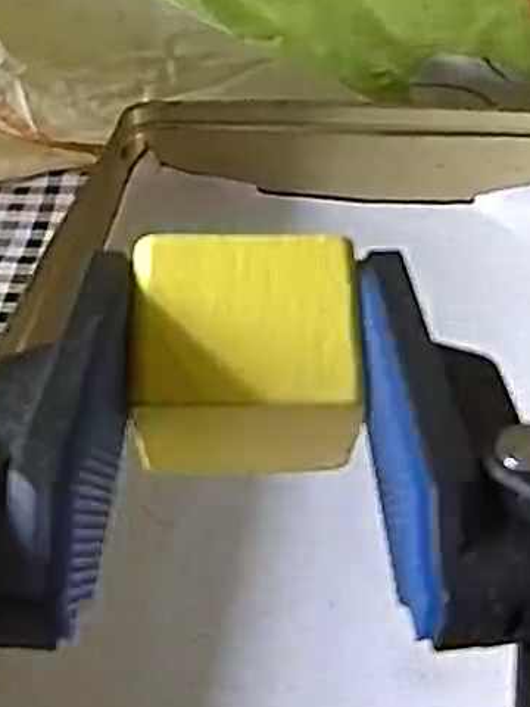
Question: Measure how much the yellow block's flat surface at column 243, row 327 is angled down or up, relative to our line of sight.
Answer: 14 degrees up

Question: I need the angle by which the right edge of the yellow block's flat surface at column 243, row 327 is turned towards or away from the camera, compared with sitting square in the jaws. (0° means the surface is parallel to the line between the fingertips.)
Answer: 1 degree towards the camera

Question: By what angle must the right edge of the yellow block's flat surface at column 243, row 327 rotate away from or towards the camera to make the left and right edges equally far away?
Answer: 0 degrees

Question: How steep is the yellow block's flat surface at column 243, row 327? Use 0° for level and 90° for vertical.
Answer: 35 degrees

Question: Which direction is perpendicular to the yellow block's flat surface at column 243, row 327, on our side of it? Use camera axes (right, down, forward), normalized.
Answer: [0.02, -0.21, -0.98]

